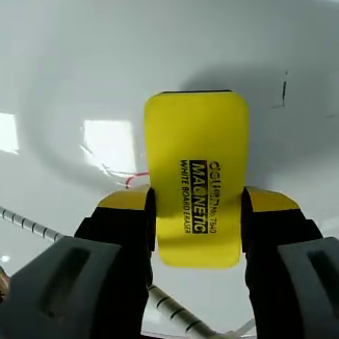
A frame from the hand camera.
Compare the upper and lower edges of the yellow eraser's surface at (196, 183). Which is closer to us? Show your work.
Normal (right, down, forward): (-0.19, 0.38, -0.91)
Result: upper
